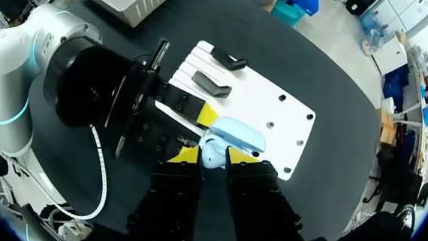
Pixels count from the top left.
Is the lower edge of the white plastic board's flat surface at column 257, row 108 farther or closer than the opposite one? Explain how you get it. Normal (right, down, forward): x=0.11, y=-0.08, z=-0.99
Result: Closer.
